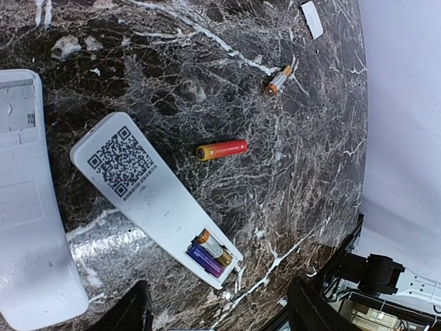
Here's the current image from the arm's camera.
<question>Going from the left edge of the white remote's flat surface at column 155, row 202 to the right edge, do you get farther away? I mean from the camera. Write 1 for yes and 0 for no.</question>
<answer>1</answer>
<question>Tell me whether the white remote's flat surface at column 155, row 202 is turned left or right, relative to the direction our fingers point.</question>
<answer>Right.</answer>
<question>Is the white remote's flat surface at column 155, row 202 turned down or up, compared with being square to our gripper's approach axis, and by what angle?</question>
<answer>11° up.</answer>
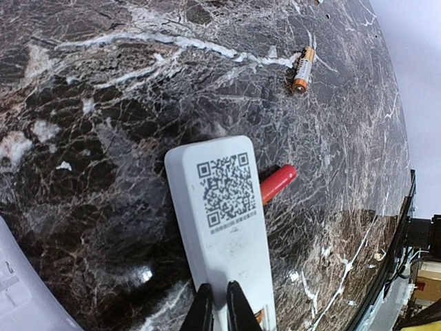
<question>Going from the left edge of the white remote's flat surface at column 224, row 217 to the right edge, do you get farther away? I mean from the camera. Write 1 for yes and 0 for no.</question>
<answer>1</answer>
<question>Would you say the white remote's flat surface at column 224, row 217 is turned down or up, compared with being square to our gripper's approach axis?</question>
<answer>Up.</answer>
